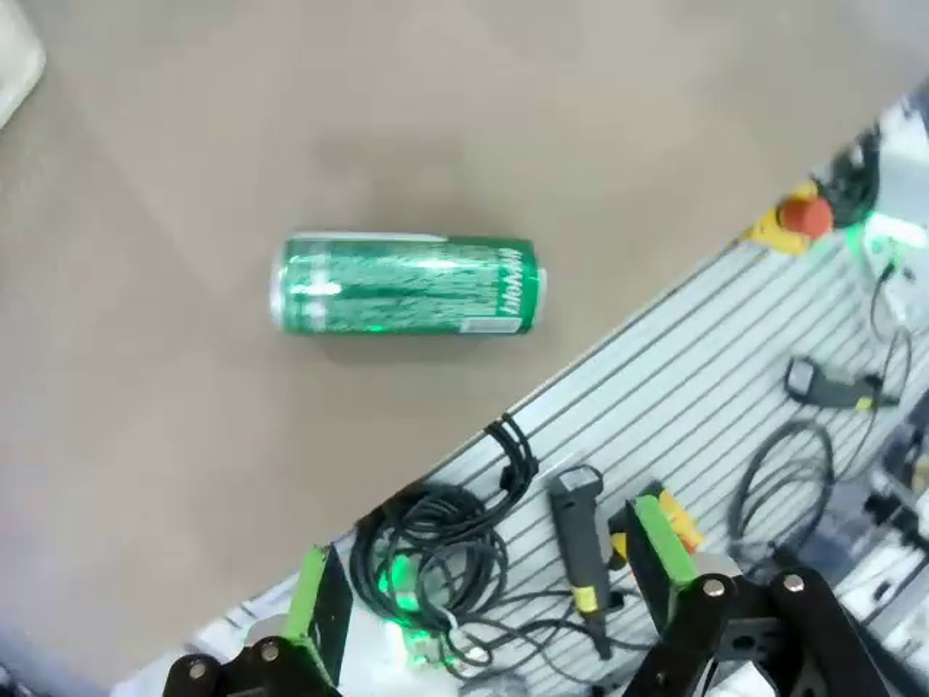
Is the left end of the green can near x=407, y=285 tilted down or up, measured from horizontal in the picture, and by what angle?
2° up.
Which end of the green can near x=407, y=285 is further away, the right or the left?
Right.
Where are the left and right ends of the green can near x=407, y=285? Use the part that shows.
x=270, y=283 and x=545, y=291
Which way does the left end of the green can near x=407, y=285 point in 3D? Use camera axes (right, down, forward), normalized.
[-0.97, -0.01, -0.25]
